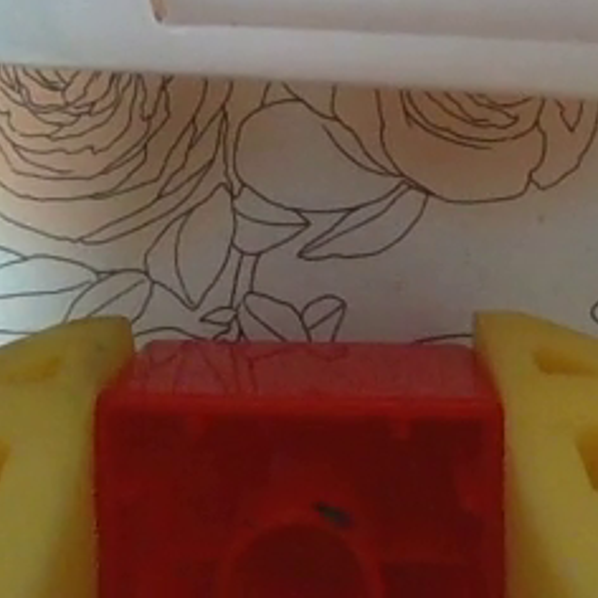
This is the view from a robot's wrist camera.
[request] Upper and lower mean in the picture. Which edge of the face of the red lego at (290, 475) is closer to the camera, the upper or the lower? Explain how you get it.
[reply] Normal (right, down, forward): (0.00, 0.23, -0.97)
Result: The upper edge
